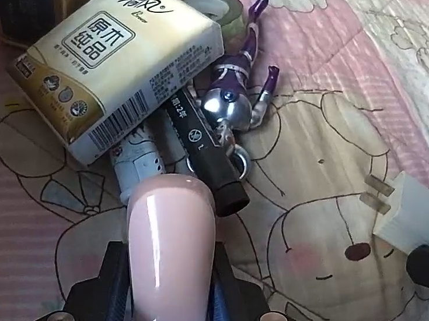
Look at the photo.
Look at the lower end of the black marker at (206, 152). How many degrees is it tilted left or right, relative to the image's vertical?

29 deg right

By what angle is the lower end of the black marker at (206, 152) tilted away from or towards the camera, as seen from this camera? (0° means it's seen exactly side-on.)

27 deg towards the camera

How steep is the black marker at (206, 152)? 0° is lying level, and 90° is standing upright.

5 deg

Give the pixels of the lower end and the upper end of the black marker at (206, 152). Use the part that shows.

(238, 211) and (173, 94)

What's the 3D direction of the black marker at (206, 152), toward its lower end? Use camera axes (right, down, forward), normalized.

[0.45, 0.79, -0.41]

